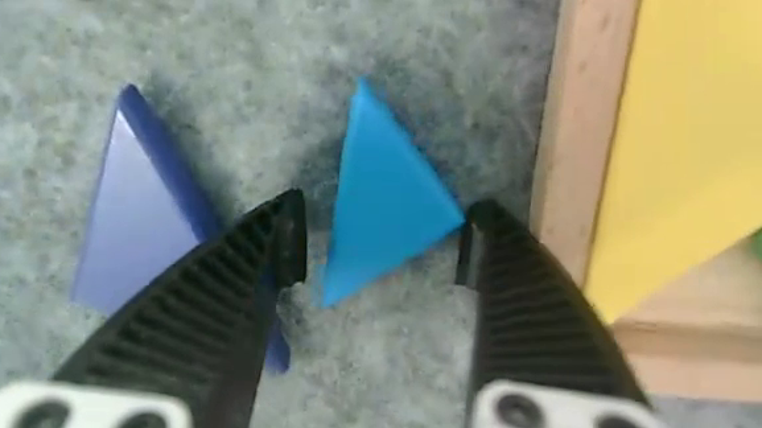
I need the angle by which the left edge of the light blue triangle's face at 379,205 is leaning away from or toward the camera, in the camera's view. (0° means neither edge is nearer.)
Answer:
Away by 3°.
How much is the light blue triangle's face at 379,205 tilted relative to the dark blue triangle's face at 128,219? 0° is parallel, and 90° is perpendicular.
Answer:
5°.
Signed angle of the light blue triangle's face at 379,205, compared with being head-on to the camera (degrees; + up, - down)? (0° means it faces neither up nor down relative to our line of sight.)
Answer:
-24
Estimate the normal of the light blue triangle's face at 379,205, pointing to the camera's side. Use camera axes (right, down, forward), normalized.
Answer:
[-0.05, 0.42, -0.91]
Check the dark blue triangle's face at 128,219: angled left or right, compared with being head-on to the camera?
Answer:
Left.
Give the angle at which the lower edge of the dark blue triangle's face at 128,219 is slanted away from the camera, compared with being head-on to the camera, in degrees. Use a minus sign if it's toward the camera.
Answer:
29
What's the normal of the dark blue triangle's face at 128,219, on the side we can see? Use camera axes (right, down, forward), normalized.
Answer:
[-0.13, 0.44, -0.89]
